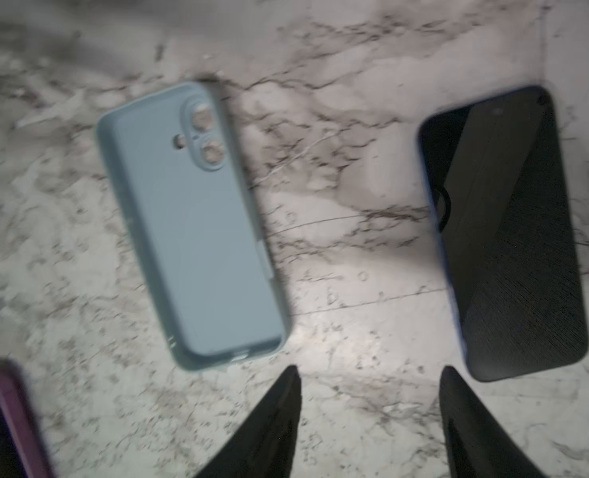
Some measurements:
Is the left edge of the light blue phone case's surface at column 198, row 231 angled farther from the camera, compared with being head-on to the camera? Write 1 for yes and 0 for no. 1
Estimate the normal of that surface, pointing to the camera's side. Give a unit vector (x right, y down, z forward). [-0.32, 0.15, -0.93]
